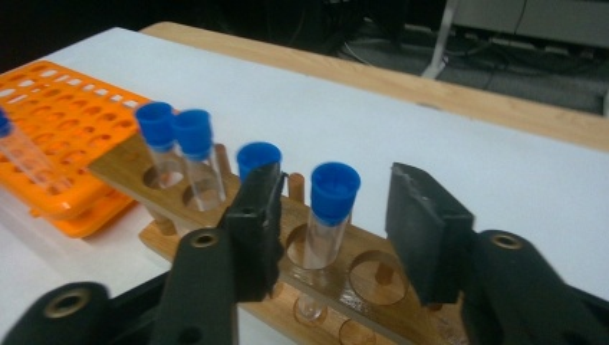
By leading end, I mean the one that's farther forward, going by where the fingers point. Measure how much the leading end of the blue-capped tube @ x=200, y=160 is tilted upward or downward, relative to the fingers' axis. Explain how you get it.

Ends: lower x=212, y=208; upper x=187, y=110
Axis, upper to lower (right, down, forward): (-0.01, 0.76, 0.65)
Fingers: (-0.01, -0.31, 0.95)
Result: 67 degrees down

